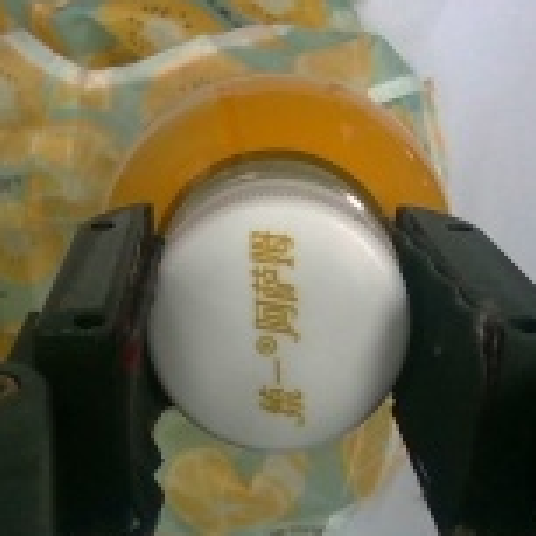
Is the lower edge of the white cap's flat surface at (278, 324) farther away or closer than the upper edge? Farther away.
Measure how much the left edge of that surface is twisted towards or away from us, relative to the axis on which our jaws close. 4 deg away from us.
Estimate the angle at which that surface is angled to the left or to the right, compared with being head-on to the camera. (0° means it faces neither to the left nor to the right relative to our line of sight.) 1 deg to the right.
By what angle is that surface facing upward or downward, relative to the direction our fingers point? 5 deg upward.
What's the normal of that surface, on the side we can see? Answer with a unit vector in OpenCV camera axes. (0.01, 0.24, -0.97)
